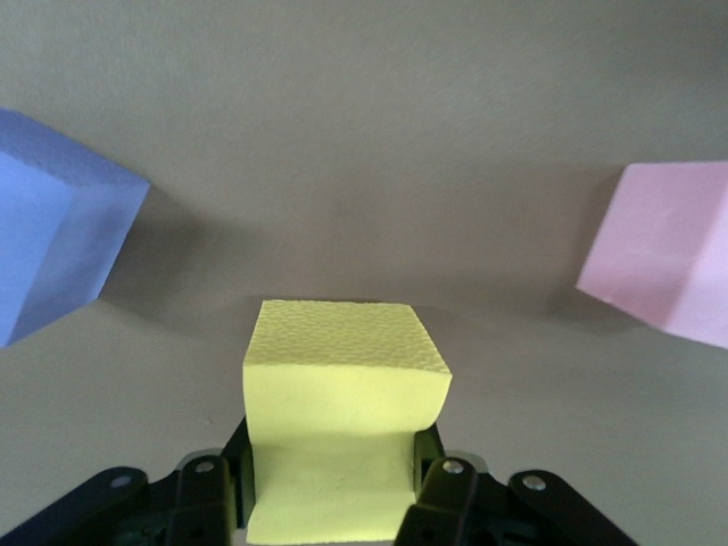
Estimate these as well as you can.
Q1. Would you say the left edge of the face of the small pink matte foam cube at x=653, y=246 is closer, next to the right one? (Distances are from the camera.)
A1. No.

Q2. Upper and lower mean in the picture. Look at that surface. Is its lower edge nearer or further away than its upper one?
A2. Nearer.

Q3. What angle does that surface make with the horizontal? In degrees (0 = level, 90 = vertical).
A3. 88°.

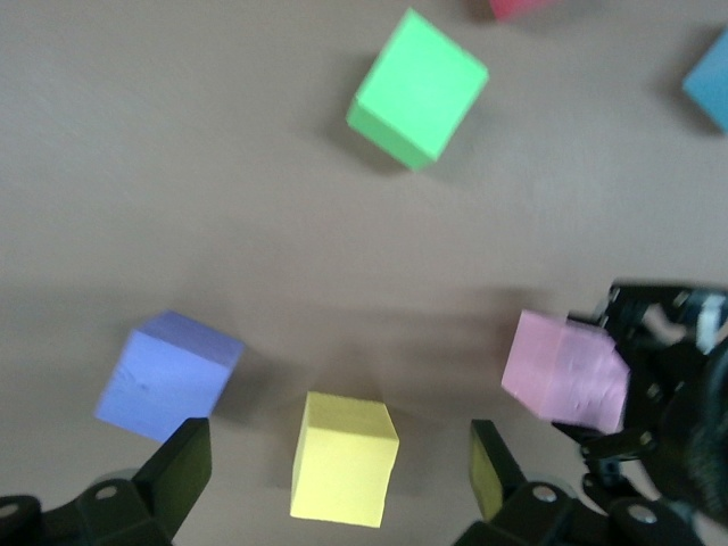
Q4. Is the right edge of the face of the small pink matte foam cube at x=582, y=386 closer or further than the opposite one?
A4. Further.

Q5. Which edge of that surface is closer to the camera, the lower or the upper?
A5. Upper.

